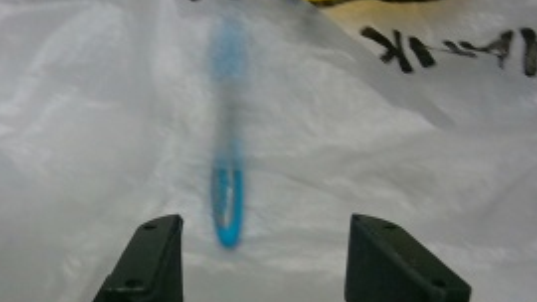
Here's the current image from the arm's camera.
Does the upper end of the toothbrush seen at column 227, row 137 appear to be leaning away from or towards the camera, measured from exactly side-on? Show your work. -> Ends: upper column 228, row 16; lower column 226, row 247
Axis, lower to upper (right, down, forward): x=-0.04, y=-0.81, z=0.59
Result: away from the camera
